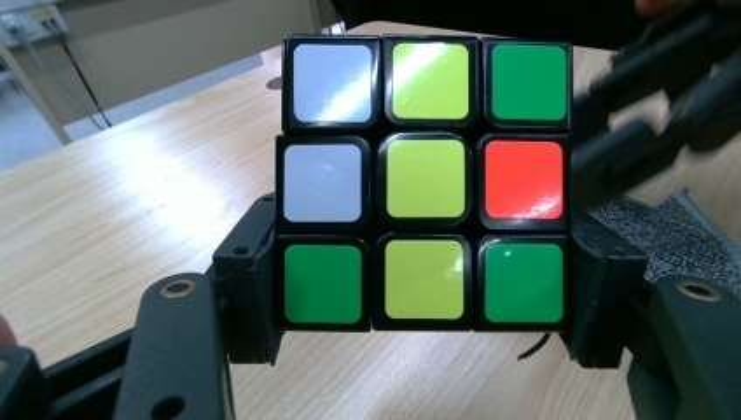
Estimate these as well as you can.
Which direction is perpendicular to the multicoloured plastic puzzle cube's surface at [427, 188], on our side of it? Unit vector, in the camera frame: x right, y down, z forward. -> x=-0.02, y=-0.04, z=-1.00
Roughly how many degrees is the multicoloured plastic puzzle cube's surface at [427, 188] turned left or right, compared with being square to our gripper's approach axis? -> 1° left
